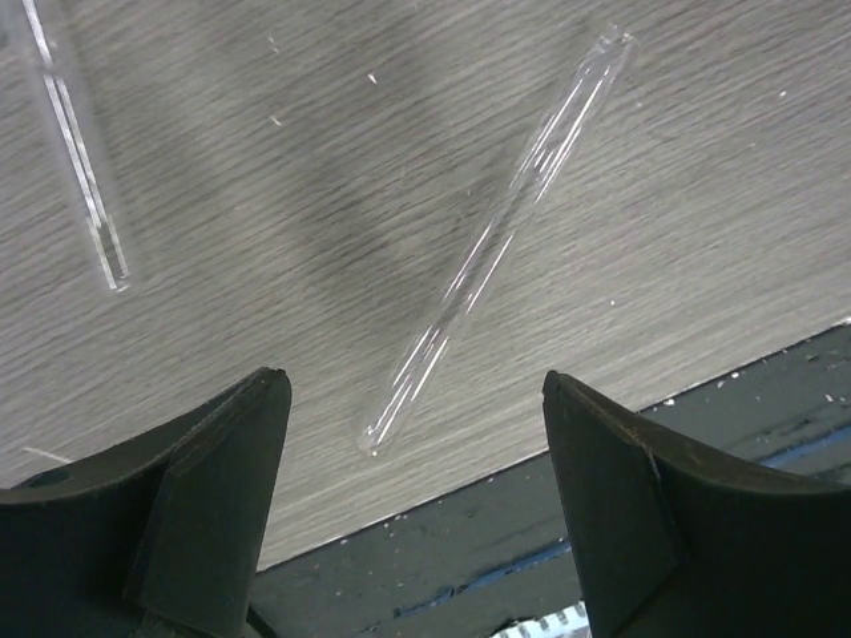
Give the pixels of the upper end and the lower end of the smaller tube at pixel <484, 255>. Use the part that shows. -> <621, 30> and <365, 452>
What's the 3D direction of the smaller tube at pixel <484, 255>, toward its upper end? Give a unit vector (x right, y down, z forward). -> (0.48, -0.82, -0.32)
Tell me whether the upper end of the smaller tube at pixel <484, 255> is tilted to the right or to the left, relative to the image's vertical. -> Right
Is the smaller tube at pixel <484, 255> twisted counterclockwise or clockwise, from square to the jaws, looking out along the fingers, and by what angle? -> 32 deg CW
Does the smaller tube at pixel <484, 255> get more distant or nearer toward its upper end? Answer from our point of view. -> Nearer
